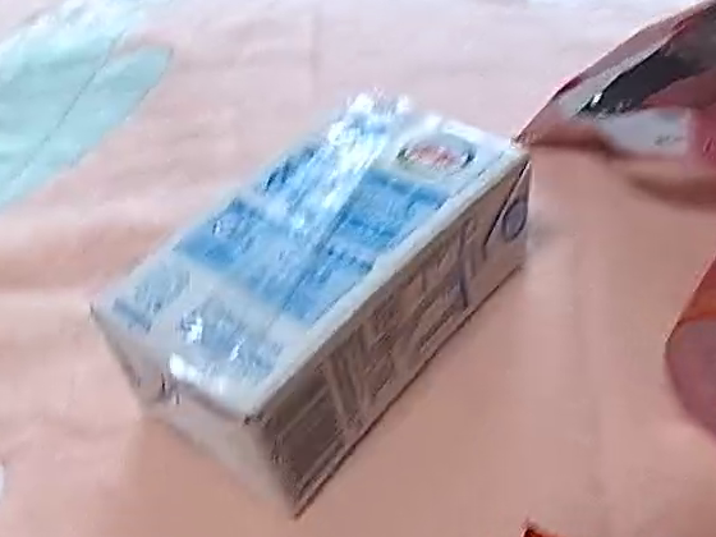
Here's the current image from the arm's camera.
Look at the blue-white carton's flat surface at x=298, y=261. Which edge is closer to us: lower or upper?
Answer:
The lower edge.
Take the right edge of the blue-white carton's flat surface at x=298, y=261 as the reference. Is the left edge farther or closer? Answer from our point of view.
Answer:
Farther.
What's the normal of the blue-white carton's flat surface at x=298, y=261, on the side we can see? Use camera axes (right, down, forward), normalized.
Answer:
(-0.13, -0.73, -0.68)
